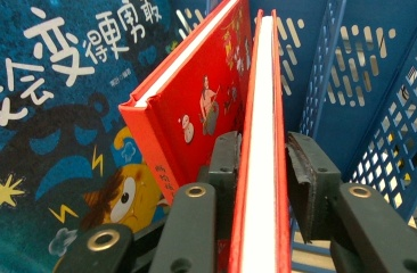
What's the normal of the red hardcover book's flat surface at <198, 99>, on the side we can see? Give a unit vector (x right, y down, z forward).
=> [0.93, 0.04, -0.37]
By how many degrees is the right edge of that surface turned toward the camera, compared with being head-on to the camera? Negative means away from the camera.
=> -66
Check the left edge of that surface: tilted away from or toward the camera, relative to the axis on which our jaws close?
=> Toward
